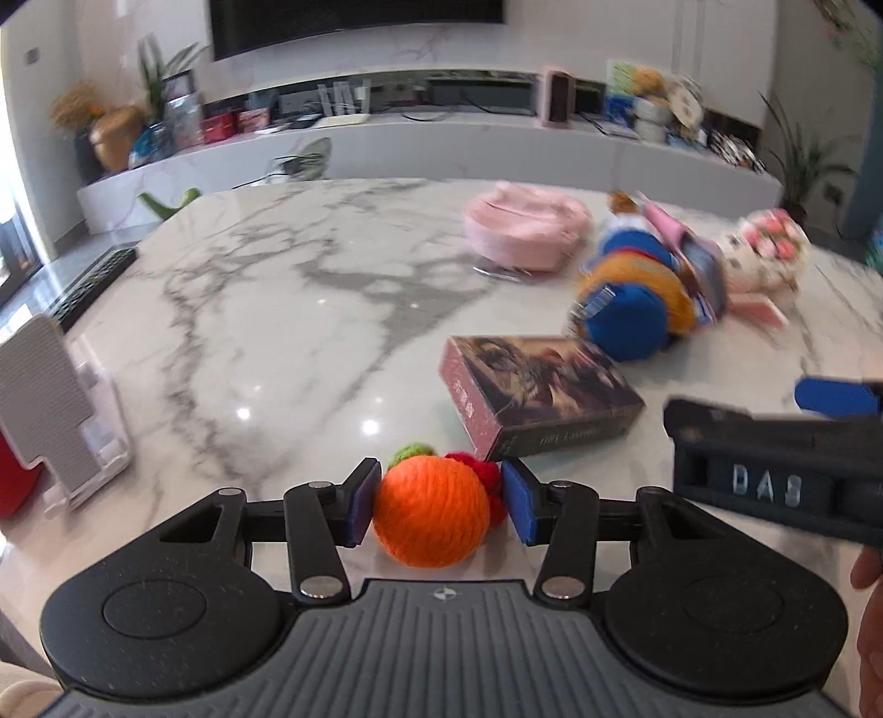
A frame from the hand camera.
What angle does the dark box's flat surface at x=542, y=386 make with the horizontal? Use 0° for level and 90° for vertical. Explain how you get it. Normal (right, down, forward): [0.23, -0.73, -0.65]
Up: [-0.01, -0.73, -0.68]
Result: 14°
